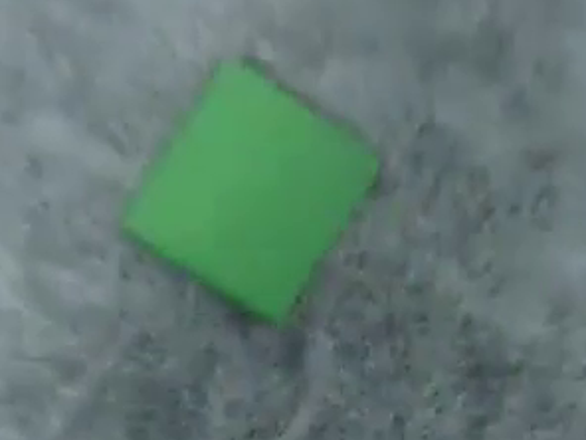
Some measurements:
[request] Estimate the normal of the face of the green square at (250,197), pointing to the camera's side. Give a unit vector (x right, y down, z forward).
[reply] x=0.41, y=-0.04, z=-0.91
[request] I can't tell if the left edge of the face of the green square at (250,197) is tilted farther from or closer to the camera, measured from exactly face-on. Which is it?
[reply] Closer
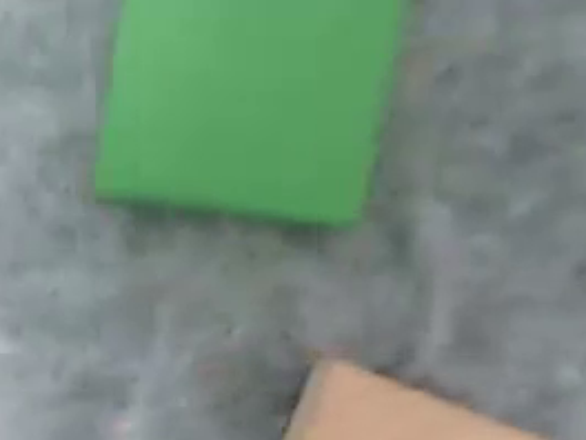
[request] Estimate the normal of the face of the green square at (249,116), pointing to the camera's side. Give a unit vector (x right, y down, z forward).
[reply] x=0.22, y=0.07, z=-0.97
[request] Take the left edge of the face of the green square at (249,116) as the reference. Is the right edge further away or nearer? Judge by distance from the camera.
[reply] Further away
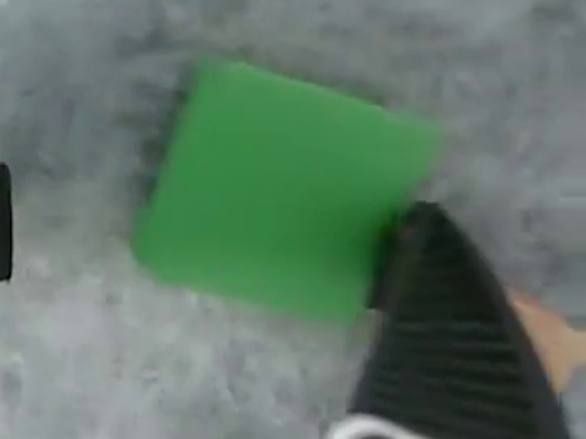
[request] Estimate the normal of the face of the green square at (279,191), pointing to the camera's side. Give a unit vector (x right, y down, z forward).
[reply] x=0.25, y=0.34, z=-0.91
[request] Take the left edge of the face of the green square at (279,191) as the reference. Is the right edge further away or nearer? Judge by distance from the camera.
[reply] Further away
